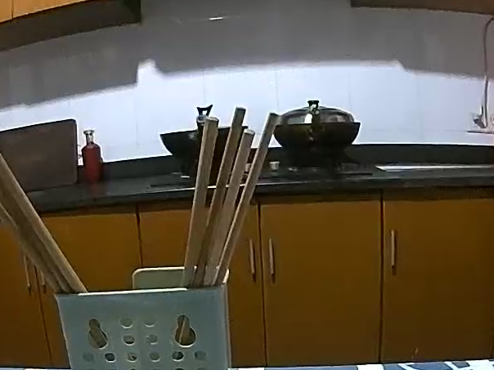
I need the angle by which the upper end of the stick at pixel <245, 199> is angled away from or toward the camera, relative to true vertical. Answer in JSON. {"direction": "toward", "degrees": 3}
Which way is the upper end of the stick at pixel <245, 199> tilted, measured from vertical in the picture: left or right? right
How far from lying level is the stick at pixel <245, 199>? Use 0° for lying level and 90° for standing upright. 68 degrees
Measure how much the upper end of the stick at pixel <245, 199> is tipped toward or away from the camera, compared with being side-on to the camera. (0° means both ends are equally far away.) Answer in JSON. {"direction": "toward", "degrees": 8}
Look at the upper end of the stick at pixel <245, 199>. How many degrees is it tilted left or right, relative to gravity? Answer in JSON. {"direction": "right", "degrees": 21}
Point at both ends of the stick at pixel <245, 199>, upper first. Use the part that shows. <275, 114> and <216, 286>
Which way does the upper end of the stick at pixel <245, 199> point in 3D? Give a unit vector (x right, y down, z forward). x=0.32, y=-0.94, z=-0.10
